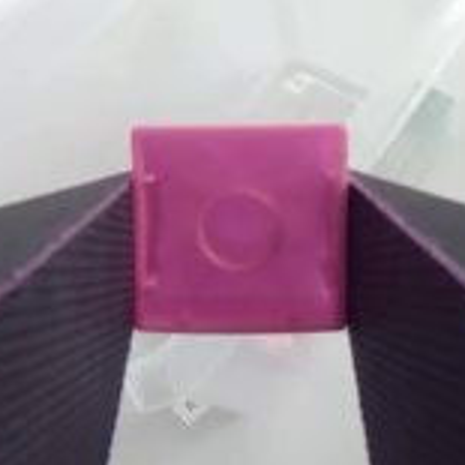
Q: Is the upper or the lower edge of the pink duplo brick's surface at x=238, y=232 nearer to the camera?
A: Upper
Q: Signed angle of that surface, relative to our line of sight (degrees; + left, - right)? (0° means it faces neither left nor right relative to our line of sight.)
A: 1
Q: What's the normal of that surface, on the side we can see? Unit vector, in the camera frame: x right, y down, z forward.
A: [-0.03, 0.18, -0.98]
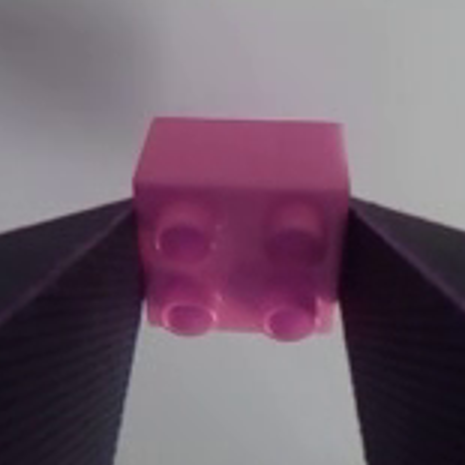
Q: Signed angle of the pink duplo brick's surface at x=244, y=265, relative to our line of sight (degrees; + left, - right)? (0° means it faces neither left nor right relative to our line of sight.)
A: 3
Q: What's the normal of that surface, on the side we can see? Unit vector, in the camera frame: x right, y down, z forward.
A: [-0.06, 0.49, -0.87]
